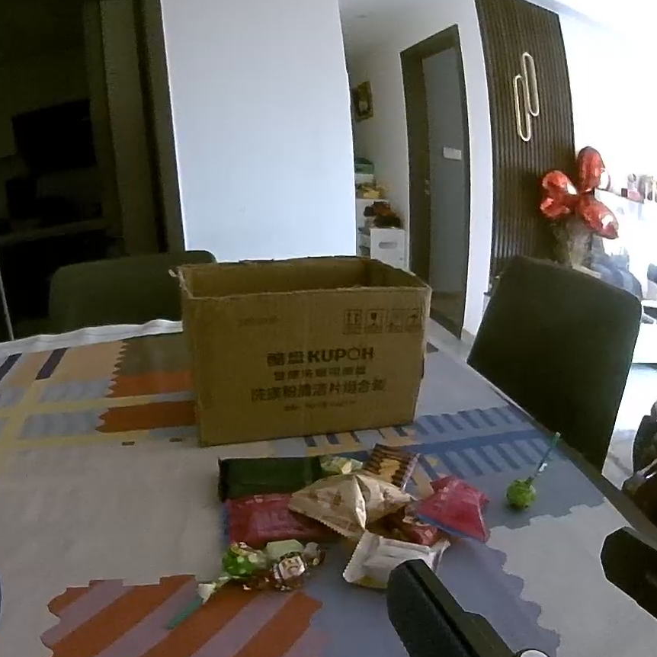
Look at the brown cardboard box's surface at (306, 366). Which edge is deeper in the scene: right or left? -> the right edge
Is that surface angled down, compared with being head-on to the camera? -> yes
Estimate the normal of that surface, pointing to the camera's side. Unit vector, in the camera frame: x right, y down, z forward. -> [0.31, 0.35, -0.89]
